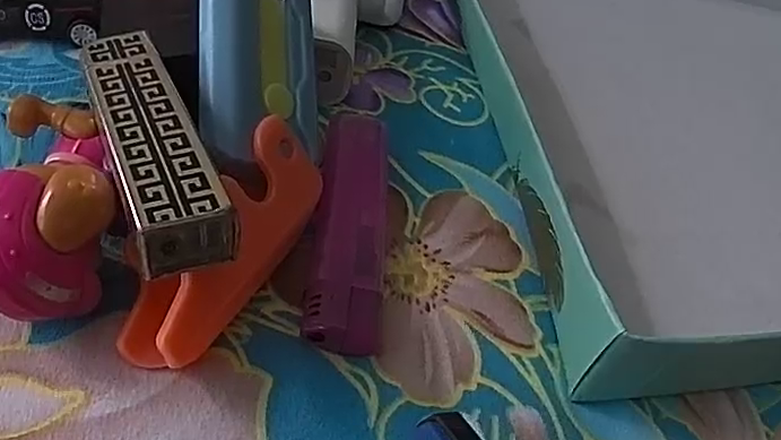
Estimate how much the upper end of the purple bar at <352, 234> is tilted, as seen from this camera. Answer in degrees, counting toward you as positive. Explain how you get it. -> Ends: upper <358, 114>; lower <340, 354>
Axis, lower to upper (right, down, forward): x=0.02, y=-0.75, z=0.67
Result: -42
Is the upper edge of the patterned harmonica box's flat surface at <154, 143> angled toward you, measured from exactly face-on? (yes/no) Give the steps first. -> Normal (right, down, forward): x=0.16, y=-0.72, z=-0.68
Result: No
